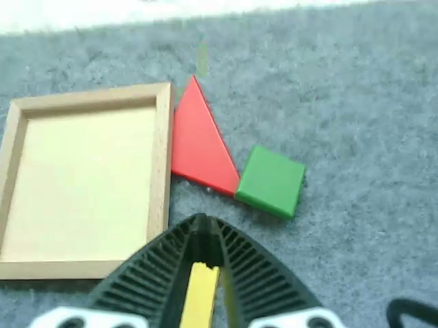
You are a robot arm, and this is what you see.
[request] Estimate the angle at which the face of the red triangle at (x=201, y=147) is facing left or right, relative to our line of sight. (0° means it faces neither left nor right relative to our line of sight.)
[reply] 11 degrees left
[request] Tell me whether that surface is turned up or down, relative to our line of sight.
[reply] up
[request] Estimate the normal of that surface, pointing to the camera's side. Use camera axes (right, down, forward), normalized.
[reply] [-0.12, -0.38, -0.92]
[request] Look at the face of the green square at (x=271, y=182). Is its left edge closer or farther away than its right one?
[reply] closer
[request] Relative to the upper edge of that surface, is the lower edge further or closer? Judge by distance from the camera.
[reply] closer
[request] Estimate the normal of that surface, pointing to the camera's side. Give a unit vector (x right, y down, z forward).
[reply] [0.12, -0.43, -0.89]
